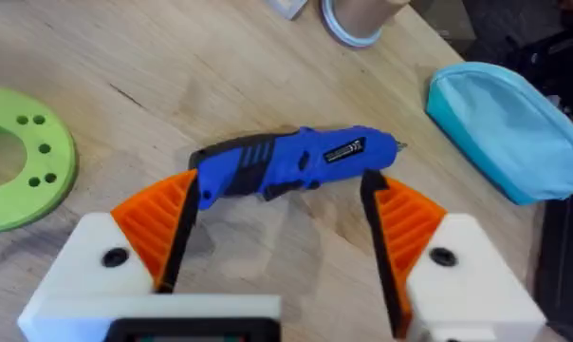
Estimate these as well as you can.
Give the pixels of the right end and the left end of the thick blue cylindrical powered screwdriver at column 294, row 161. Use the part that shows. column 401, row 144 and column 191, row 177
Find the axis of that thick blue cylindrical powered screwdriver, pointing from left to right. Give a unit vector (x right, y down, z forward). [0.88, -0.15, 0.44]
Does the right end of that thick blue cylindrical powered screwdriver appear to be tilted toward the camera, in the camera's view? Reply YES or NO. NO
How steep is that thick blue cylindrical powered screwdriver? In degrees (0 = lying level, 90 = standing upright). 4°.
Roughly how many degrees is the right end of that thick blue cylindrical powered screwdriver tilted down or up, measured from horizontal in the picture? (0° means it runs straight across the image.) 9° up.
